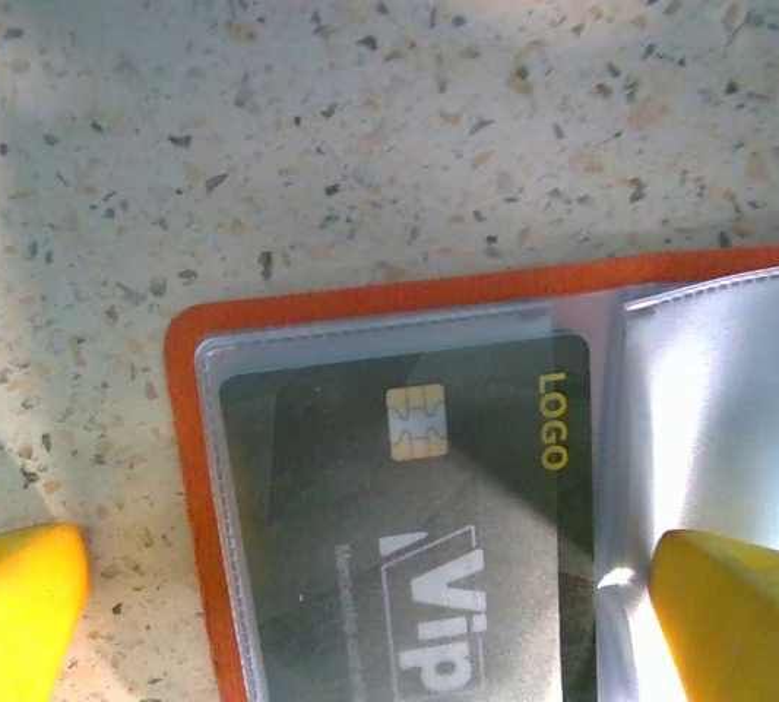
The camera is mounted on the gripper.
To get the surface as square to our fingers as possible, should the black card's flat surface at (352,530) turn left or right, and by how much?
turn it 3° right
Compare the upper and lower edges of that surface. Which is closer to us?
upper
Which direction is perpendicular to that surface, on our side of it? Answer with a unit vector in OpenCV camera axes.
(-0.02, 0.16, -0.99)
